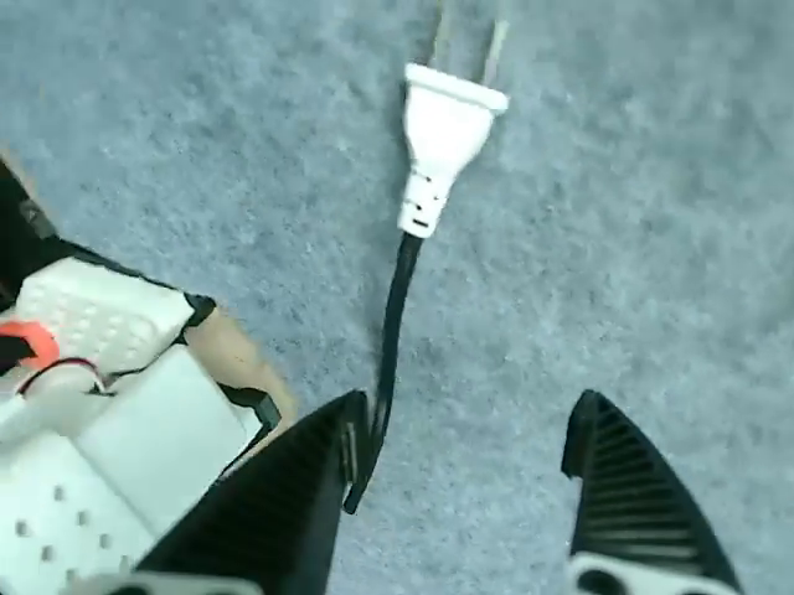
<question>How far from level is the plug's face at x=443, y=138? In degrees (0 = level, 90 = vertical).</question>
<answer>7°</answer>
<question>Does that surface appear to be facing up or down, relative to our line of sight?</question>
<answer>down</answer>
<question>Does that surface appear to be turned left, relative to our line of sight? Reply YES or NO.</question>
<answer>YES</answer>
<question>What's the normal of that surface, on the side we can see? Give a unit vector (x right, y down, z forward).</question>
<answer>[-0.23, 0.43, -0.87]</answer>
